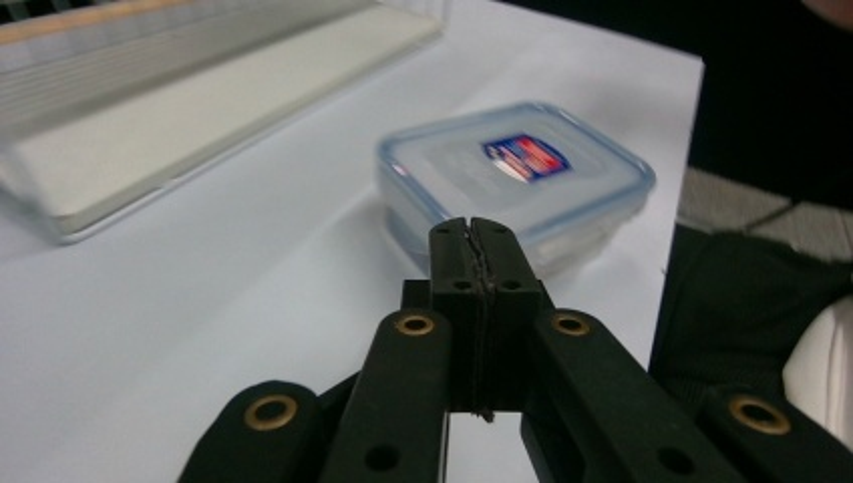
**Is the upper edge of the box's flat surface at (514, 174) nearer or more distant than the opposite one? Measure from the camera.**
More distant.

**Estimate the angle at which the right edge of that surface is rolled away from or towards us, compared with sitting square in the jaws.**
7 deg away.

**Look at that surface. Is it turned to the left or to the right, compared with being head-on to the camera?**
Right.

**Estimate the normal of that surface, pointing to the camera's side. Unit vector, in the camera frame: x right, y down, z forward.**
x=0.12, y=-0.70, z=-0.70

